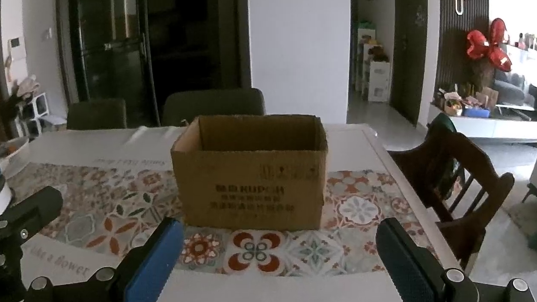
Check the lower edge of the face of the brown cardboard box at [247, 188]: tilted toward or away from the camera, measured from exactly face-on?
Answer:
away from the camera
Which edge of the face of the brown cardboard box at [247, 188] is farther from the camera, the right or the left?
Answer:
the left edge
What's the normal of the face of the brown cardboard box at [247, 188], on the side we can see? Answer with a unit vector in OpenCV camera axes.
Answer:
x=-0.08, y=0.47, z=-0.88
